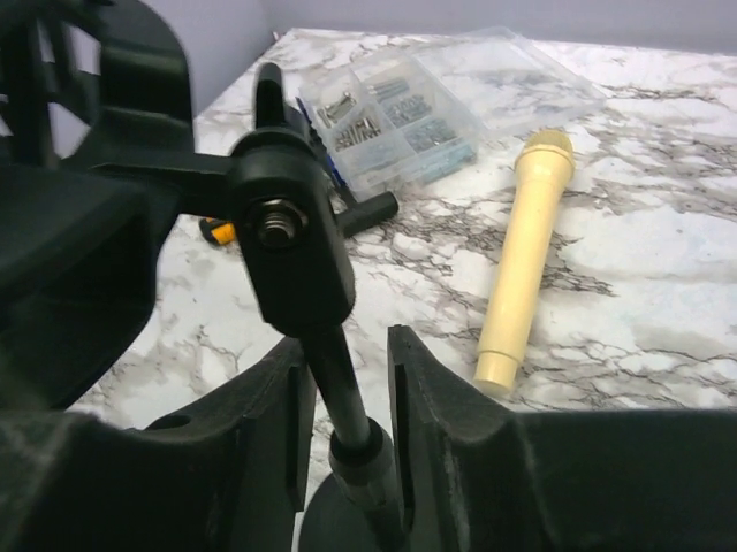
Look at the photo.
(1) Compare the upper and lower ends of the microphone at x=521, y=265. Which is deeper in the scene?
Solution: the upper end
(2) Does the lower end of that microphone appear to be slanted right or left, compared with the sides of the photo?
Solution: left
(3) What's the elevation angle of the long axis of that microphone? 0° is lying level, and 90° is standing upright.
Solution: 4 degrees
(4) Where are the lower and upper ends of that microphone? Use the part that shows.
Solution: x=490, y=393 and x=554, y=129
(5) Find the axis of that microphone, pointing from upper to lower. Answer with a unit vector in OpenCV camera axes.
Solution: [-0.35, 0.83, -0.43]
